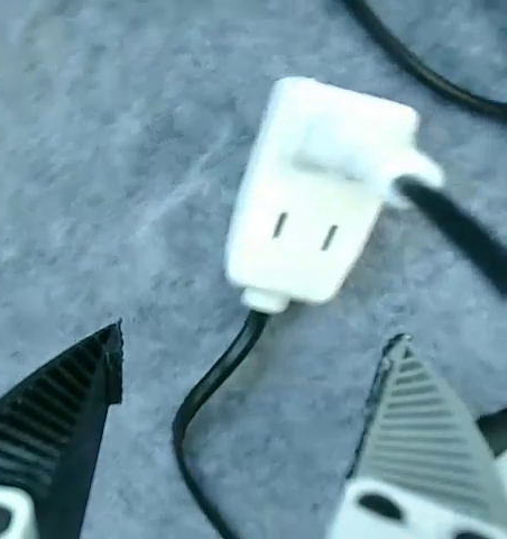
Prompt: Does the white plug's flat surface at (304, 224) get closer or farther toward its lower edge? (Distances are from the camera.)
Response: Farther

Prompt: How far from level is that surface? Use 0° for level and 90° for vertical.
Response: 5 degrees

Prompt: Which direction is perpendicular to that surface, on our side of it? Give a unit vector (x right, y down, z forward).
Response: x=0.03, y=0.46, z=-0.89

